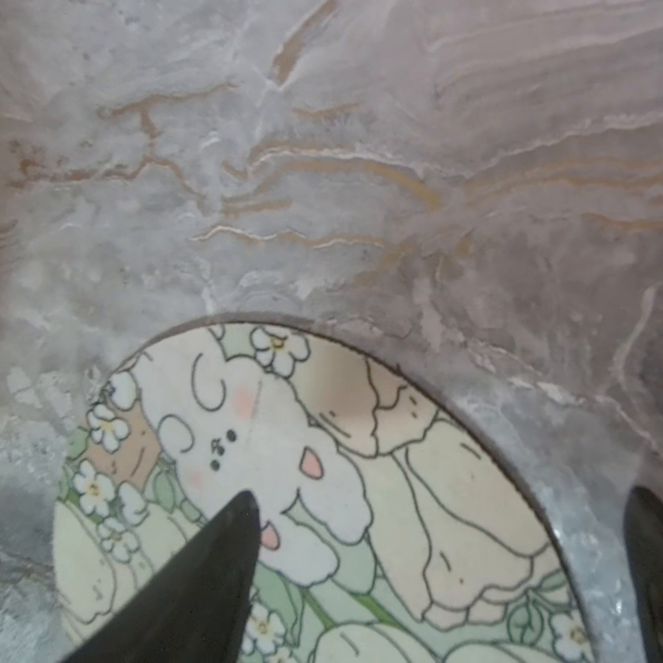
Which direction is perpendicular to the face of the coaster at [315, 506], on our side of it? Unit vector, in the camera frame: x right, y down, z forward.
(-0.52, 0.24, -0.82)
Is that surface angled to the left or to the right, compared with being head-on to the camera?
left
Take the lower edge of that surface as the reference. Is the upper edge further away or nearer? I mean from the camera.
nearer
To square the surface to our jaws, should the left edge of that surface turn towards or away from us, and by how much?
turn it towards us by 16°
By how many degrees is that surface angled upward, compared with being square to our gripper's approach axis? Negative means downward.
19
